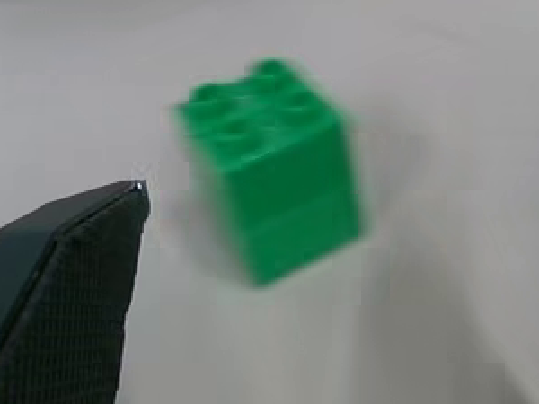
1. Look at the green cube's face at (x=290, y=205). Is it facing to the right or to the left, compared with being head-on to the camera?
right
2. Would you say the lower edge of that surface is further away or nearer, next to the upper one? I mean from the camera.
further away
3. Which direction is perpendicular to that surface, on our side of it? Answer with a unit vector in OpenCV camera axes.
(0.36, 0.52, -0.77)
